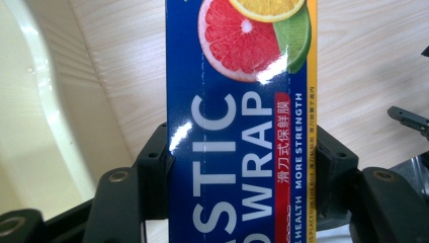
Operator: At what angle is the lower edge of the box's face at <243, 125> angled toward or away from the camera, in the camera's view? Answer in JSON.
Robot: {"direction": "away", "degrees": 2}
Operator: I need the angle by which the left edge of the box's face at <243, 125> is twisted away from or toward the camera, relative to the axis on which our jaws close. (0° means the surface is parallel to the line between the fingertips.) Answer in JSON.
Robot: {"direction": "toward", "degrees": 2}
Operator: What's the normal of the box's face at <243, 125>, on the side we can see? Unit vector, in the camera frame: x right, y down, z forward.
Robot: x=0.03, y=0.03, z=-1.00
